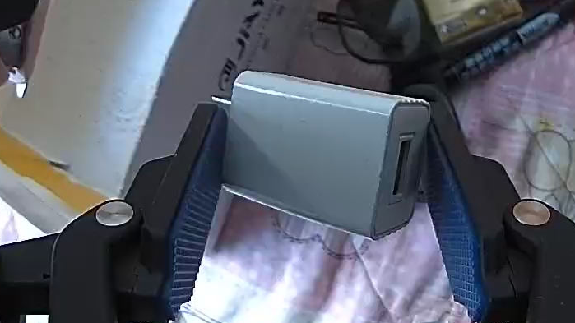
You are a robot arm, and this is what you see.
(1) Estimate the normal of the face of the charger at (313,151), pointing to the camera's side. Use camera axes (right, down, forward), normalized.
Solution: x=-0.56, y=0.12, z=-0.82
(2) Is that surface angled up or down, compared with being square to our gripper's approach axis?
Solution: up
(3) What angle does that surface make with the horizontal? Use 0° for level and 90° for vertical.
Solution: 22 degrees
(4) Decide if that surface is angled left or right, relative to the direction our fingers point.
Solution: left
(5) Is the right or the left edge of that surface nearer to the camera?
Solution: right
